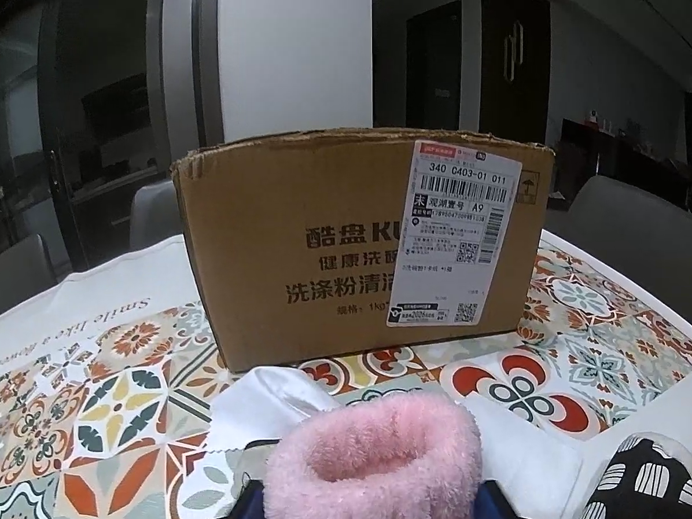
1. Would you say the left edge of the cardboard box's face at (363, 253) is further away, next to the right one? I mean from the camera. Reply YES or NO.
NO
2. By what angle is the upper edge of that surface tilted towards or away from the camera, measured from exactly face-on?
towards by 22 deg
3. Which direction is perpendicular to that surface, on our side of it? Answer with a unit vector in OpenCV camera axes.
x=0.18, y=0.38, z=-0.91
